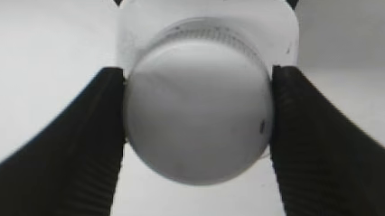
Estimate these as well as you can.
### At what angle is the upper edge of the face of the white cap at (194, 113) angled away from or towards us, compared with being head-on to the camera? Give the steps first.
Normal (right, down, forward): x=-0.04, y=0.34, z=-0.94
Result: Towards us by 20 deg.

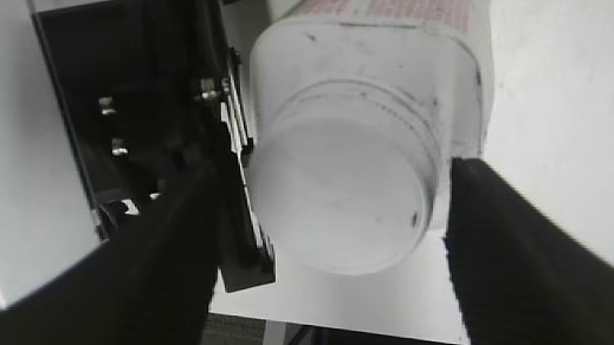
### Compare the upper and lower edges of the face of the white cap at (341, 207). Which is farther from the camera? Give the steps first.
Normal (right, down, forward): x=-0.28, y=0.50, z=-0.82
Result: The lower edge.

